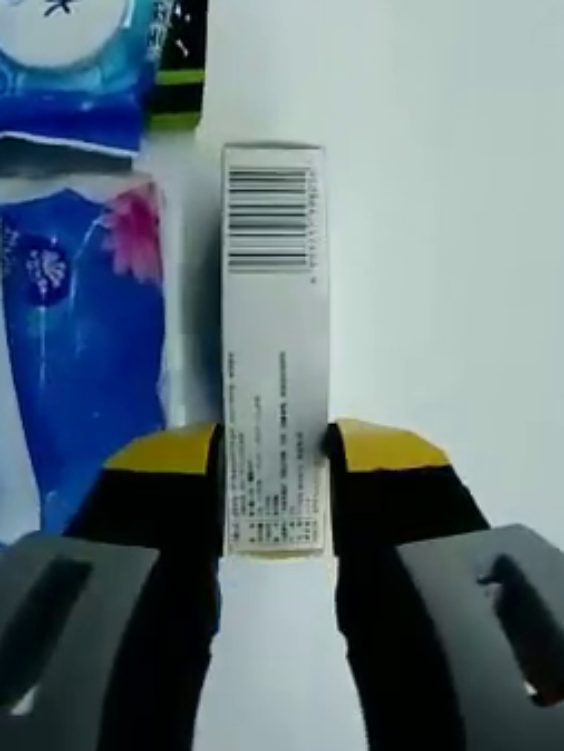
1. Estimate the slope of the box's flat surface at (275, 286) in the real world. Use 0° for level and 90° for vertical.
4 degrees.
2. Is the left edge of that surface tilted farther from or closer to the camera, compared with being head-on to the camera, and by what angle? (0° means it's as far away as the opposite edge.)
Closer by 3 degrees.
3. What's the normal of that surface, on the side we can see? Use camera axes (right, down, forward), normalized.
x=0.07, y=0.17, z=-0.98
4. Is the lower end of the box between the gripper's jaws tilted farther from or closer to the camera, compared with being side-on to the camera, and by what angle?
Farther by 6 degrees.
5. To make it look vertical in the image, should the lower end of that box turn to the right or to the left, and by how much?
0 degrees.
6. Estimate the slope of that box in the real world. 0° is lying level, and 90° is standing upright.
4 degrees.
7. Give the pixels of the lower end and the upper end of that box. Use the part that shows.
(276, 555) and (274, 145)
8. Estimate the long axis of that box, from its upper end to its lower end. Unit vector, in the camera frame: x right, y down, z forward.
x=0.01, y=0.99, z=0.14
